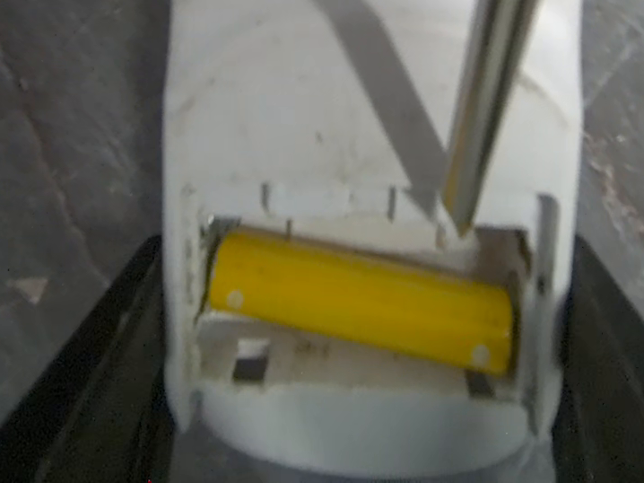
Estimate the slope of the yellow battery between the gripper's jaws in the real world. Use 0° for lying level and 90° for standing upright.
4°

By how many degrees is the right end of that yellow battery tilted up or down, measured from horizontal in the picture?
15° down

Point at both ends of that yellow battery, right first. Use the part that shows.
(x=513, y=339) and (x=213, y=260)

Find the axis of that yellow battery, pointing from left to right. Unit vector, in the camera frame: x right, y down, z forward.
[0.97, 0.23, 0.00]

